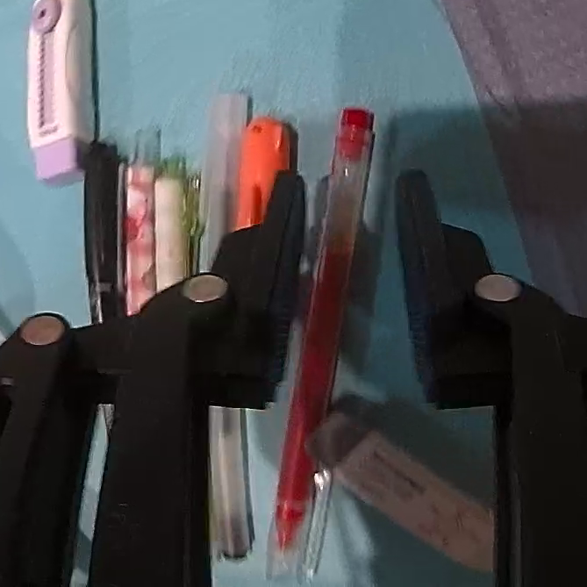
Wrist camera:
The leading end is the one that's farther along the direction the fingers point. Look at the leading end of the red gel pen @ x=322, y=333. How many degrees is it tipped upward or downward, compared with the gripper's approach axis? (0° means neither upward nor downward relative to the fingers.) up by 53°
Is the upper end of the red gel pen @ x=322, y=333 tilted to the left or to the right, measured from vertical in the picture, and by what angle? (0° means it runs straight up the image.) right by 11°
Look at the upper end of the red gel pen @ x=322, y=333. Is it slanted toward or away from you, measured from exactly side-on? toward
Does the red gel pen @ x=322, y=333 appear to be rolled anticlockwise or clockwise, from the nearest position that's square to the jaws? clockwise
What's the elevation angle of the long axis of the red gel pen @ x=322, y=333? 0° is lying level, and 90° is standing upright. 1°
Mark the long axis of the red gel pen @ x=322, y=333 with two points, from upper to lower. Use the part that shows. x=363, y=108 and x=280, y=550
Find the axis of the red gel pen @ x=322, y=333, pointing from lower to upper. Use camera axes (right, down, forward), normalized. [0.19, -0.98, -0.10]
